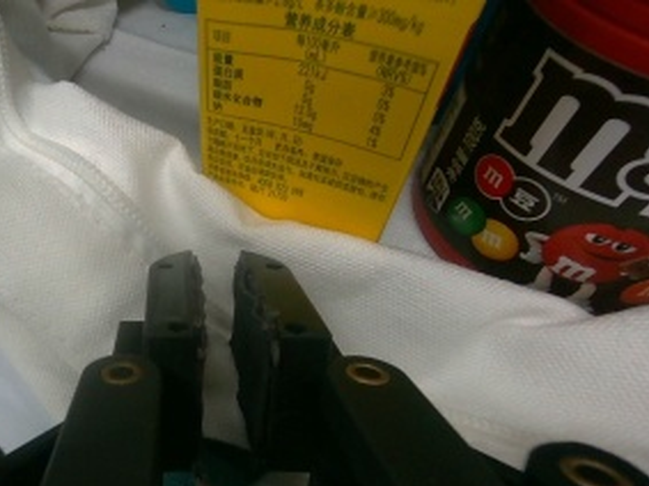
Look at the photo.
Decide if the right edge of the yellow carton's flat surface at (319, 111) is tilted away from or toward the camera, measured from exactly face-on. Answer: toward the camera
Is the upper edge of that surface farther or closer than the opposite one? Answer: closer
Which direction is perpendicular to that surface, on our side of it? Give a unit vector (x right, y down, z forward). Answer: [-0.24, 0.68, -0.69]
